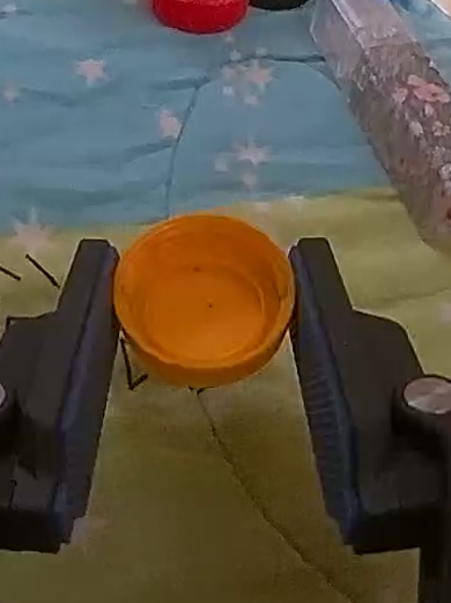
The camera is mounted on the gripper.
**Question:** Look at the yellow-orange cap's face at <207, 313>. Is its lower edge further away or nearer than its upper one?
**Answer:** Nearer.

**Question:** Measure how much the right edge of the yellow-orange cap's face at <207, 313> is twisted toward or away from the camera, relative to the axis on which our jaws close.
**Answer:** 0°.

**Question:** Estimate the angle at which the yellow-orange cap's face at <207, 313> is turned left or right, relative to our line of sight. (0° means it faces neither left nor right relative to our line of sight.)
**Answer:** 1° right.

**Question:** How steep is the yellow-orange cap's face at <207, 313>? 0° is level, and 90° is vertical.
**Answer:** 7°.

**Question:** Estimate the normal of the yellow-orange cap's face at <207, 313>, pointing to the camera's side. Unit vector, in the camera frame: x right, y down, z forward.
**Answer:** x=0.04, y=-0.43, z=-0.90

